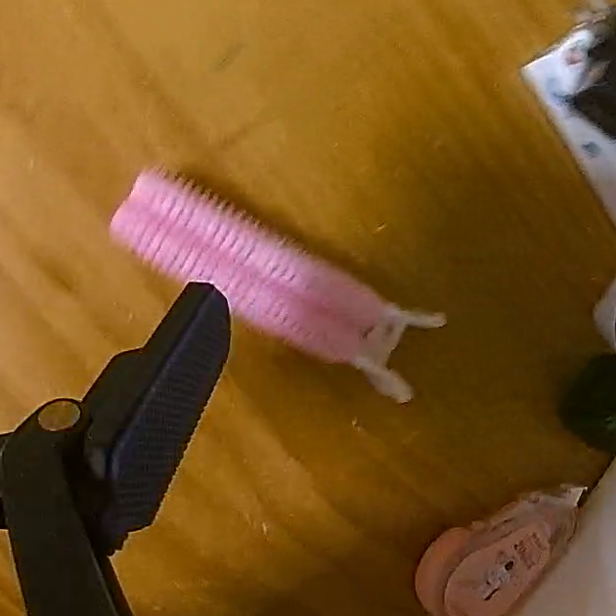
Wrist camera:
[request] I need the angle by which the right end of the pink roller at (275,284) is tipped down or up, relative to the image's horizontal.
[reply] 30 degrees down
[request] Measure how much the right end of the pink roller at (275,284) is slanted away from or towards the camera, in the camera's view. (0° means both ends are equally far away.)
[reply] 12 degrees away from the camera
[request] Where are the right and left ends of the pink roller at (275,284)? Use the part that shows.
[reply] (428,365) and (128,192)
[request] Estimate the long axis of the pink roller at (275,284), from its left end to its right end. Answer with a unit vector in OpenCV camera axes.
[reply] [0.84, 0.47, 0.26]
